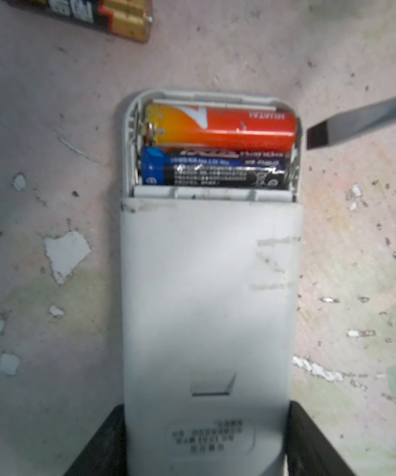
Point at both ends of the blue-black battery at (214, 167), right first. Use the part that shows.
(290, 166) and (139, 168)
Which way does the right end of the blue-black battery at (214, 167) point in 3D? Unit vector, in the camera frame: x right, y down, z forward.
[1.00, -0.04, 0.08]
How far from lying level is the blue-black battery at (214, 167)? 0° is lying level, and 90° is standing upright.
2 deg
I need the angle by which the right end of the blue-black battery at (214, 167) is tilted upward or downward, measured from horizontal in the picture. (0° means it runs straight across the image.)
up by 1 deg
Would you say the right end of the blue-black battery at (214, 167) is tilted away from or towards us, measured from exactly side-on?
away
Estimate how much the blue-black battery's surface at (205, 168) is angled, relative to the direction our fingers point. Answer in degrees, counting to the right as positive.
5
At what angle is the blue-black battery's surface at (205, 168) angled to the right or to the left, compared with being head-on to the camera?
right by 6 deg
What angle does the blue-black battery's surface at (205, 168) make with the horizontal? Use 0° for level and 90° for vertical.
1 deg
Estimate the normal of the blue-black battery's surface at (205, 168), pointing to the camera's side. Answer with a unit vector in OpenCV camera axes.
[0.07, 0.05, -1.00]
